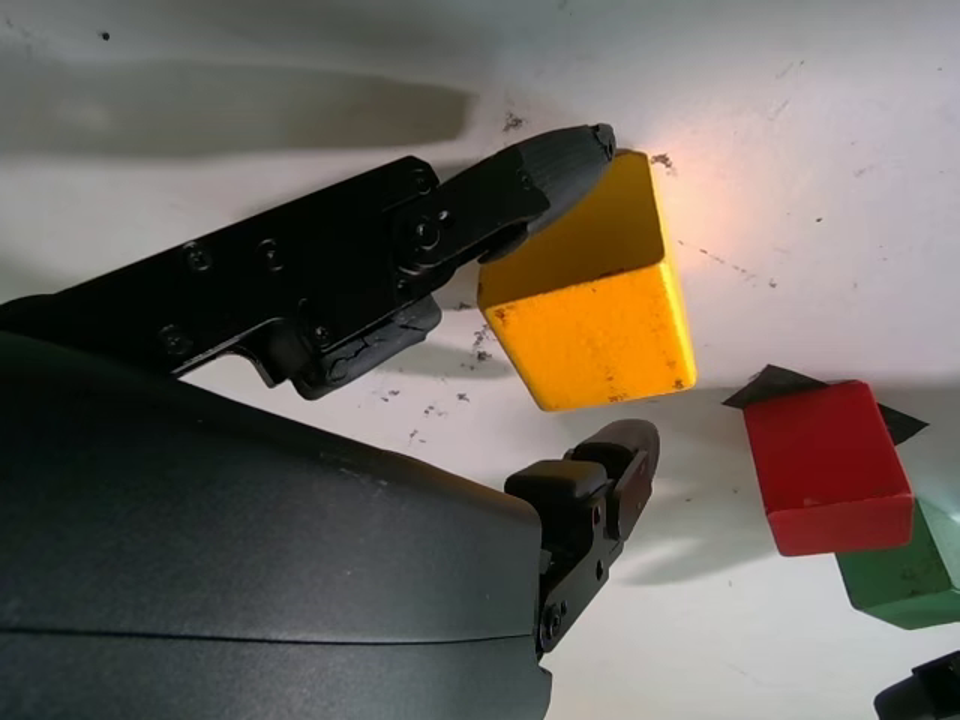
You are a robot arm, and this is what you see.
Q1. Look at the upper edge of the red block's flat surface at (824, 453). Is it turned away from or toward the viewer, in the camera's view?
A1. away

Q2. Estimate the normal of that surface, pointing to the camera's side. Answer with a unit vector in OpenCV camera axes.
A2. x=-0.48, y=-0.59, z=-0.65

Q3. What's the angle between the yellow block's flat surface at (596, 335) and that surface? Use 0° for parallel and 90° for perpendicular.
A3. 87 degrees

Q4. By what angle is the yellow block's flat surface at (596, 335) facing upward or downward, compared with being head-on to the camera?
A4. 45 degrees down

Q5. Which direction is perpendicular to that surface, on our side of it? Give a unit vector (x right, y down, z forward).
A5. x=-0.10, y=0.74, z=-0.66

